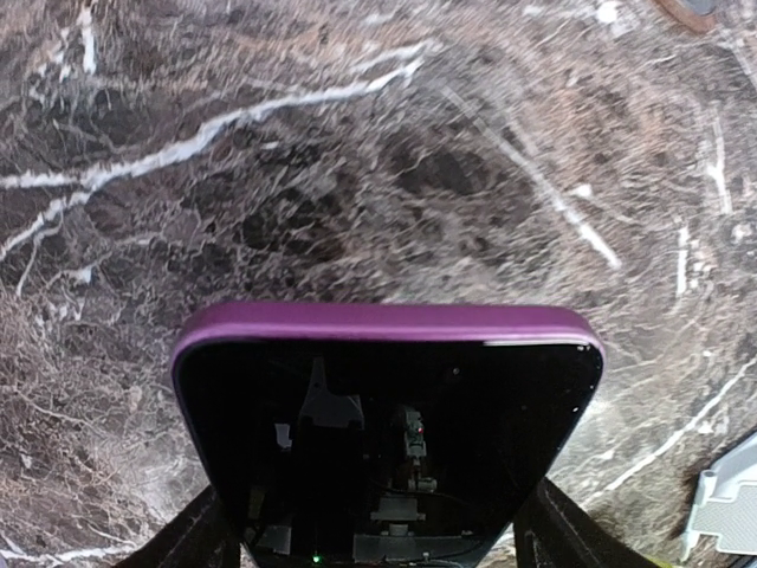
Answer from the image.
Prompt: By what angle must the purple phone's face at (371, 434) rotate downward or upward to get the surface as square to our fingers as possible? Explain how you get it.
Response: Normal (right, down, forward): (0.04, 0.46, -0.89)
Fingers: (-0.02, -0.40, 0.92)
Result: Turn it 4 degrees up

